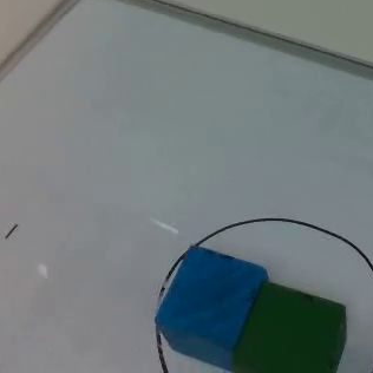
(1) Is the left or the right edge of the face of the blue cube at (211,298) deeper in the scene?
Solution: the left edge
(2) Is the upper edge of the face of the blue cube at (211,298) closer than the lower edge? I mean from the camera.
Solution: nope
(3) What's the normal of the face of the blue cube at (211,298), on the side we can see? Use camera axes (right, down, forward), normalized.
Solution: [-0.21, -0.53, -0.82]
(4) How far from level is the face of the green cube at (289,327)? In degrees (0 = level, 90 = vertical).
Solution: 1°
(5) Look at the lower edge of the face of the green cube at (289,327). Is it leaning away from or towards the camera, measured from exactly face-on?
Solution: towards
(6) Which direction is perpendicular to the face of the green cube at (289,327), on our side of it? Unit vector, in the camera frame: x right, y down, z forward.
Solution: [-0.20, -0.53, -0.83]
